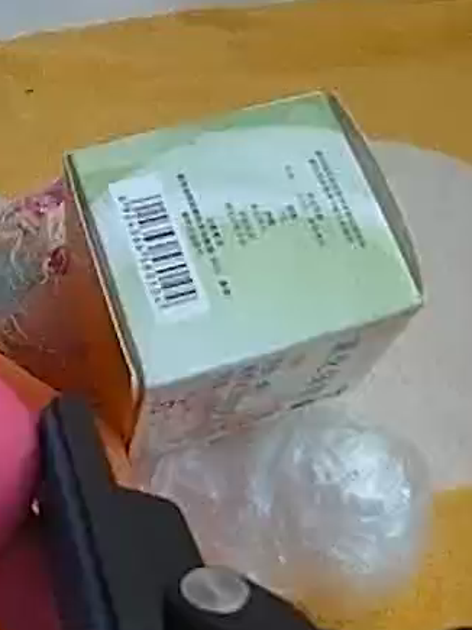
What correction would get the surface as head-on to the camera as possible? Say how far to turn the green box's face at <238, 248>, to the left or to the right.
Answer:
turn it 11° left
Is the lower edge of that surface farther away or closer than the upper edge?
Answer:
closer
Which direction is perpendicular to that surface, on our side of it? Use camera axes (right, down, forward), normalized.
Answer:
[0.18, -0.40, -0.90]
